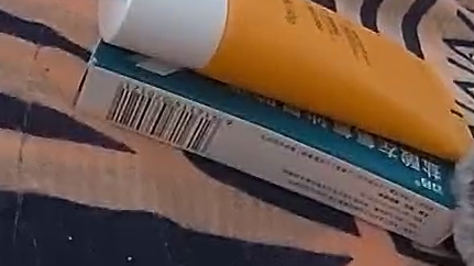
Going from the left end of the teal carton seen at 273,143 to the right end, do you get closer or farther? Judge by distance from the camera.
Farther
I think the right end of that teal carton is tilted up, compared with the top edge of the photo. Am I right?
No
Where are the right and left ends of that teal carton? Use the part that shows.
459,219 and 83,78
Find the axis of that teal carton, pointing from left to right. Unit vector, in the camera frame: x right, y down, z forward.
x=0.91, y=0.33, z=0.24
